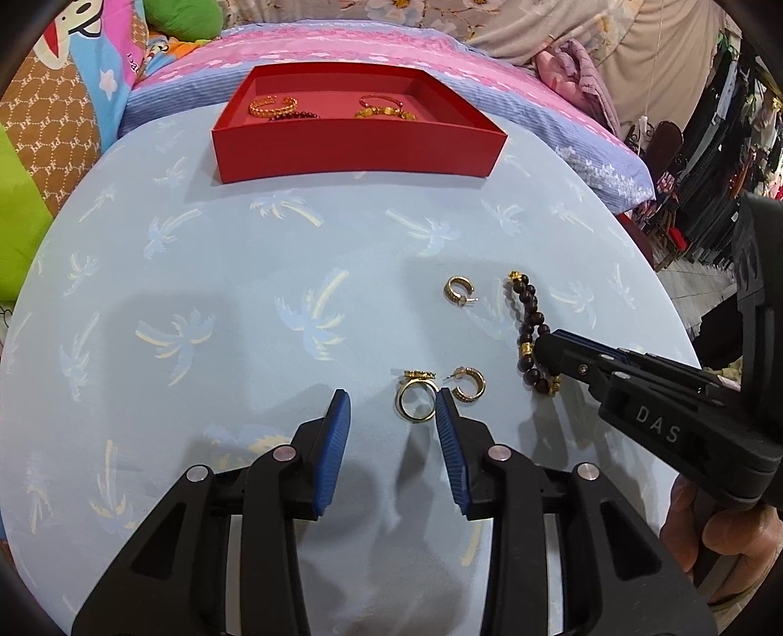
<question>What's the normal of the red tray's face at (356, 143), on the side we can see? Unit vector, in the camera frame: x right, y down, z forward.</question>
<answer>(0.24, 0.86, -0.44)</answer>
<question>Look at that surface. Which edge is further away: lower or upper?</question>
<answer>The lower edge</answer>
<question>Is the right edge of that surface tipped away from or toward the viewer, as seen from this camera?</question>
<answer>Away from the viewer</answer>
